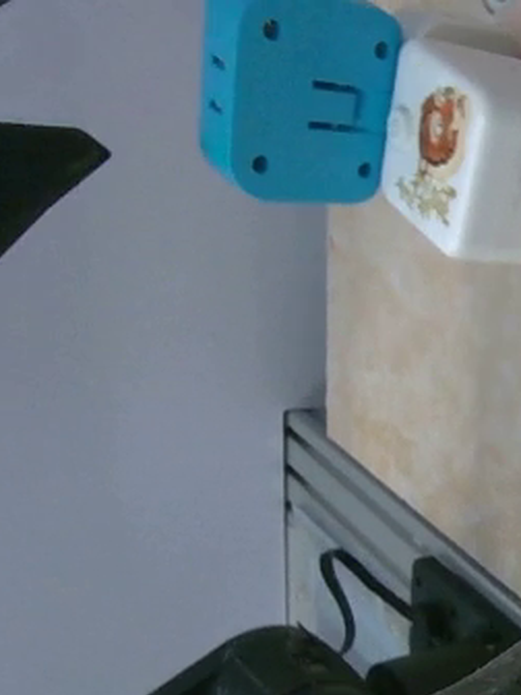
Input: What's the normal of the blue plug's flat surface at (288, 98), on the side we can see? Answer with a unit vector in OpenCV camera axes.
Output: x=0.48, y=0.46, z=-0.75
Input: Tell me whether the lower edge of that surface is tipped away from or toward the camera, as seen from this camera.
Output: Away.
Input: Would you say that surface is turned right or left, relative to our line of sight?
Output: Right.
